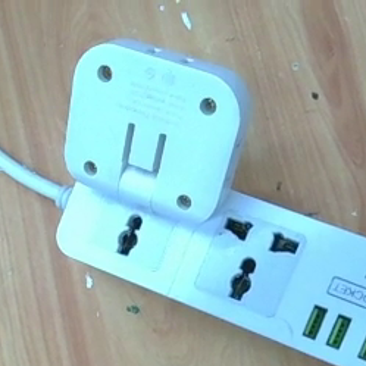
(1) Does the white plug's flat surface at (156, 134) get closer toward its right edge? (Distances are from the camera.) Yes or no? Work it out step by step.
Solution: Normal (right, down, forward): (-0.35, 0.28, -0.90)
Result: yes
